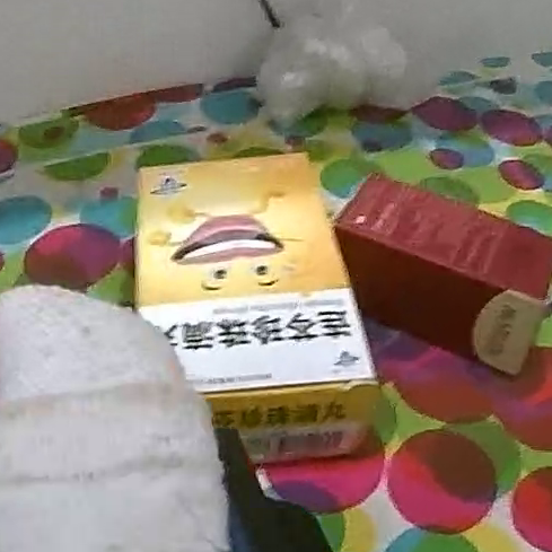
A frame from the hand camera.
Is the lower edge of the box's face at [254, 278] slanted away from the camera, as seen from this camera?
No
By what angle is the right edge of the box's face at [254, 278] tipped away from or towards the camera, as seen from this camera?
1 degree away from the camera
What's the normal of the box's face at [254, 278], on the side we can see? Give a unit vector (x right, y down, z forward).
(0.03, -0.73, -0.69)
